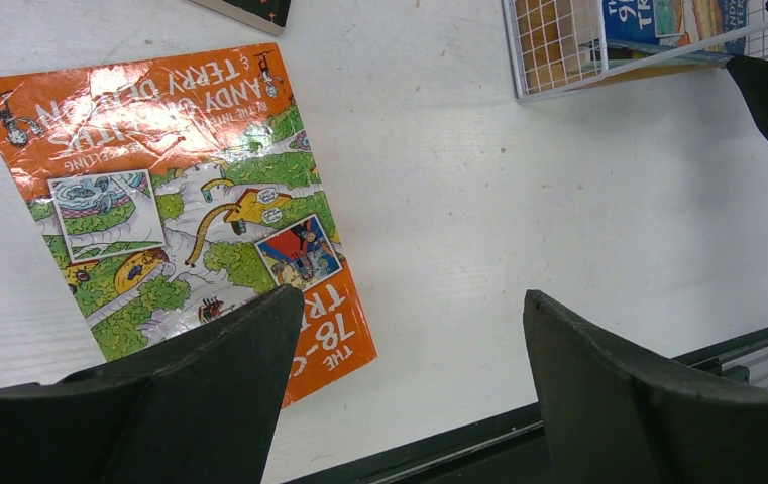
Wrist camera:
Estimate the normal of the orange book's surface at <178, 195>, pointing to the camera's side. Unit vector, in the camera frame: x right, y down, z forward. [0.46, 0.09, -0.89]
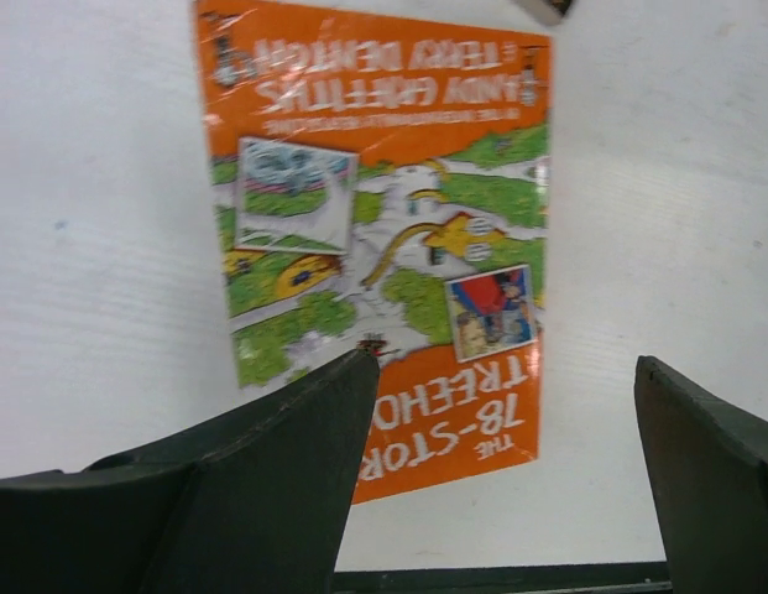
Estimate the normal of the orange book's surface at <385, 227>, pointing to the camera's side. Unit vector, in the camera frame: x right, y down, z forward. [0.21, 0.26, -0.94]
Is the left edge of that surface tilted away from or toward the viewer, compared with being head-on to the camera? Toward.
